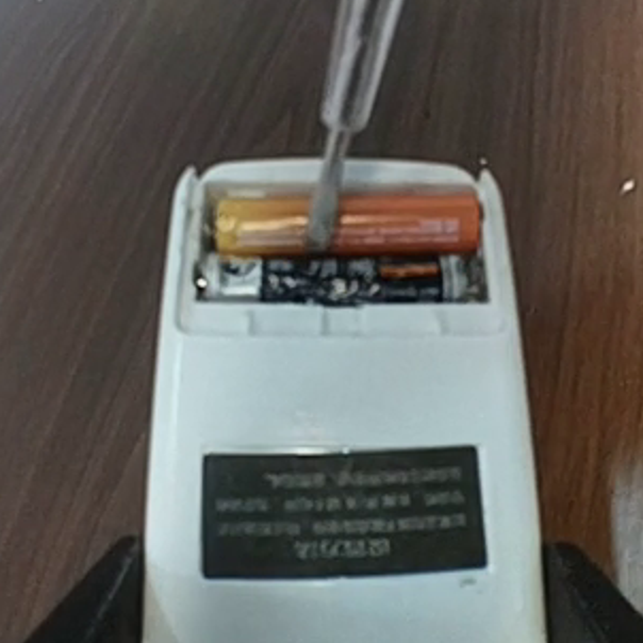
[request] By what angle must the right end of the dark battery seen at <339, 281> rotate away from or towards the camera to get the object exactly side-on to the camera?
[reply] Turn it towards the camera by 3 deg.
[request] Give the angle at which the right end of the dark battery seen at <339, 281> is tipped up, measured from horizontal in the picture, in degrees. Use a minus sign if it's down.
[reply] 0
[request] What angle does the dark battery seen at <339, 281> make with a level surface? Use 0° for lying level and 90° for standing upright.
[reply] 30 deg.
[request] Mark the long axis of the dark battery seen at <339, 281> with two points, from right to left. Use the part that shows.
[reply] <480, 281> and <199, 279>
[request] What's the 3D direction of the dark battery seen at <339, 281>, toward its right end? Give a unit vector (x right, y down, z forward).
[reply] x=1.00, y=0.00, z=0.03
